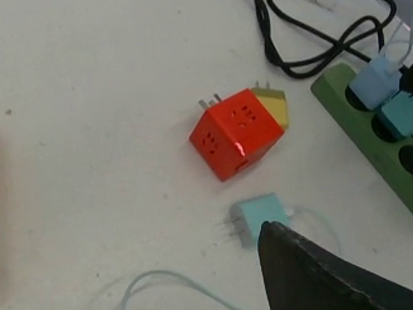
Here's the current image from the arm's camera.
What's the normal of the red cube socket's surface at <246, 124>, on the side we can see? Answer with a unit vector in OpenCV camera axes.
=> [0.33, -0.44, -0.83]
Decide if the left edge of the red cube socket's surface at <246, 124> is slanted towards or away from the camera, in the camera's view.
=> towards the camera
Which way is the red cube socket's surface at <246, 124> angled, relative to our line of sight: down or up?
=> up
